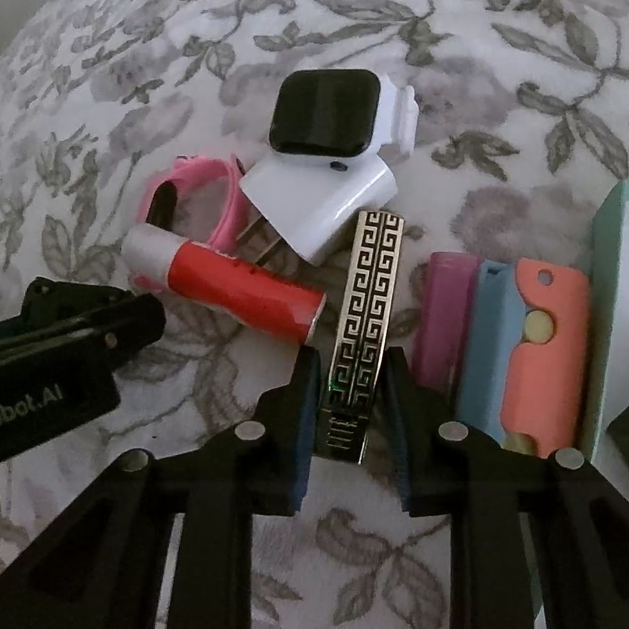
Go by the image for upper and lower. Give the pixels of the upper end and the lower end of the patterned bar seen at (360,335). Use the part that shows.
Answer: (381,210) and (336,459)
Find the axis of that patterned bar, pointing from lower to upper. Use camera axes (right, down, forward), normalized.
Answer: x=0.18, y=-0.98, z=-0.02
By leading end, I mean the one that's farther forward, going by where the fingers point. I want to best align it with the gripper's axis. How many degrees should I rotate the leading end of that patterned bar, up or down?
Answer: turn it down by 67 deg
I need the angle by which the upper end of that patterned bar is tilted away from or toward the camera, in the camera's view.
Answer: toward by 3 deg
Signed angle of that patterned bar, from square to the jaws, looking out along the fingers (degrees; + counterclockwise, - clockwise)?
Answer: -11
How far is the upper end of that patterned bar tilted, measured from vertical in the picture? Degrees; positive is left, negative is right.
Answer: -10
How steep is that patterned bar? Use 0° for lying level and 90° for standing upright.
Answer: 9 deg
